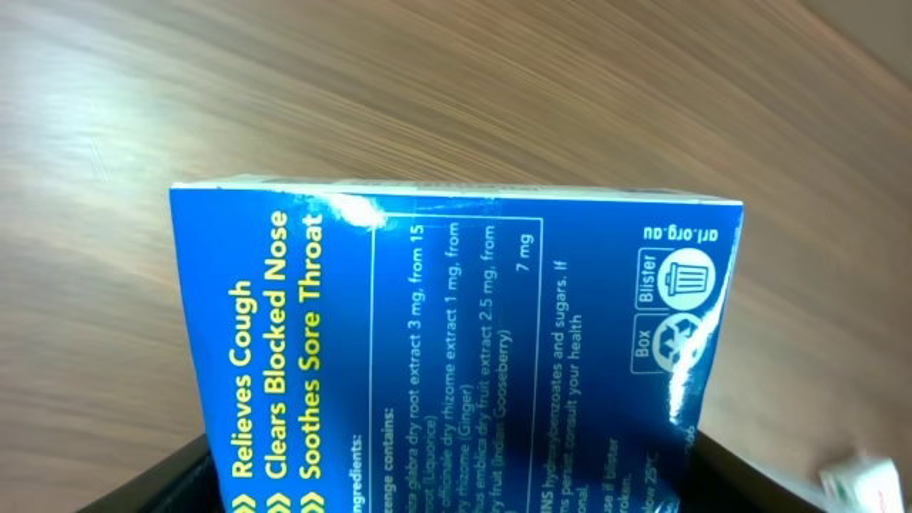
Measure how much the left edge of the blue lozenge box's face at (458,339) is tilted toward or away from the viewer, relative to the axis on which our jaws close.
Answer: Toward by 3 degrees
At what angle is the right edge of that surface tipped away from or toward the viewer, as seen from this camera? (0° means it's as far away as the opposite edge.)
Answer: Away by 3 degrees
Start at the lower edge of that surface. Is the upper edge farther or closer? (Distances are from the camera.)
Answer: Closer
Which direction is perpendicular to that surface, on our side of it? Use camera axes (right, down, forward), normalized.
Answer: (0.05, 0.12, -0.99)
